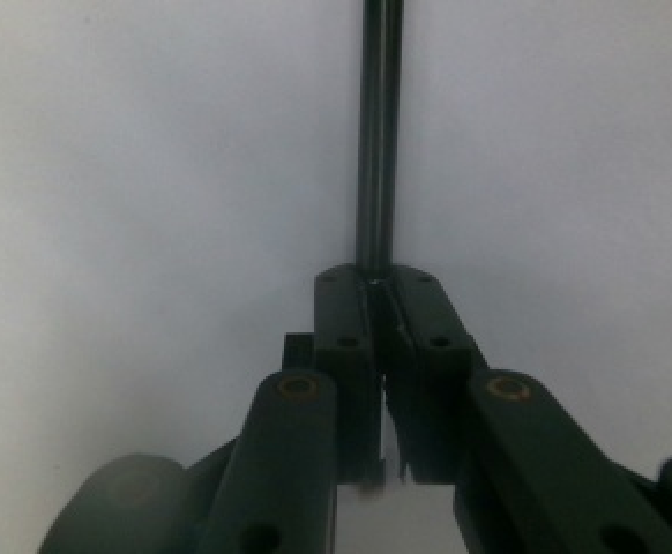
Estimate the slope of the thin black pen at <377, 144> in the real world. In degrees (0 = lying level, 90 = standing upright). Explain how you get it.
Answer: Ends: upper <385, 1>; lower <371, 271>
Axis, lower to upper (right, down, forward): (0.04, -0.98, -0.20)
Up: (-0.05, 0.22, -0.98)
Result: 1°
